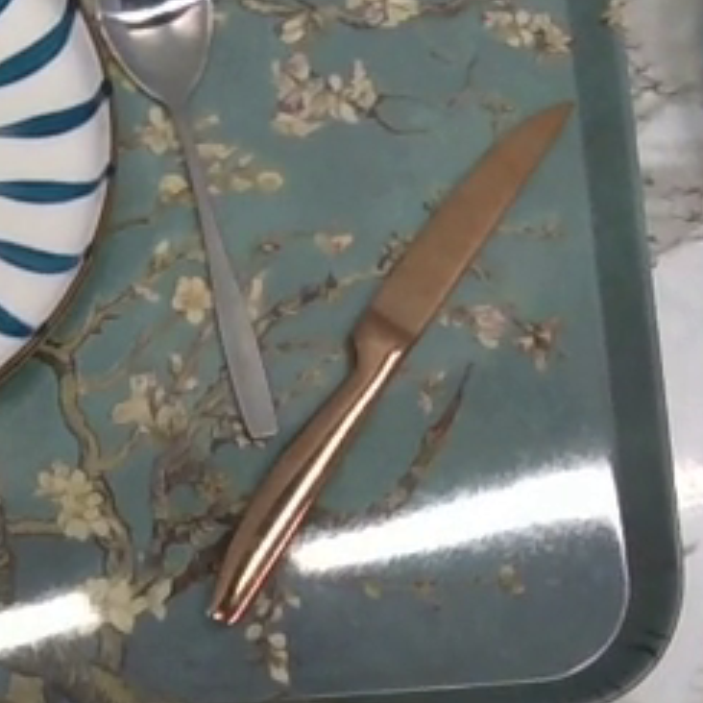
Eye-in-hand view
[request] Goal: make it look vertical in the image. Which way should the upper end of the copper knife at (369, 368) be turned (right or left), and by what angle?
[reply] Turn it 33 deg left.
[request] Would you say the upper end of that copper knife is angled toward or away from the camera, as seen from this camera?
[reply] Away from the camera.
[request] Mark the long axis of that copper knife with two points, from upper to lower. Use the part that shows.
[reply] (548, 89) and (210, 616)
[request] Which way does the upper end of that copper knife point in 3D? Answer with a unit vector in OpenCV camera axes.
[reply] (0.50, -0.77, 0.40)
